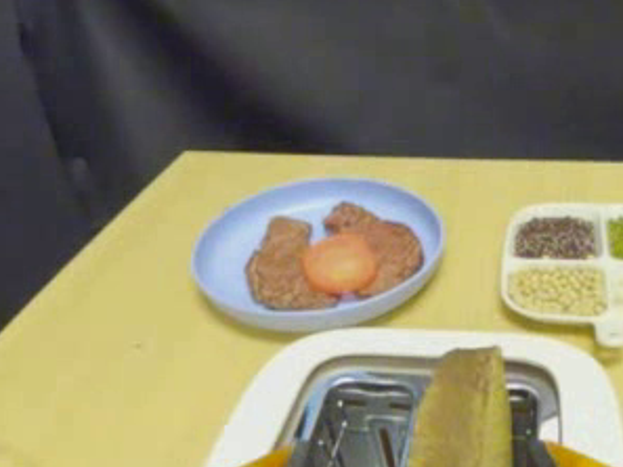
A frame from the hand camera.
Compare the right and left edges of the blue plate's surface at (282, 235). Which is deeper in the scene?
the left edge

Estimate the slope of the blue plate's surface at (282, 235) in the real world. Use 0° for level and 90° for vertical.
4°

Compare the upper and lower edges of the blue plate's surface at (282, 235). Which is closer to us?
the lower edge

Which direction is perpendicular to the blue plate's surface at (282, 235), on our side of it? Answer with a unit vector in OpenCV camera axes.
(-0.15, -0.80, -0.58)

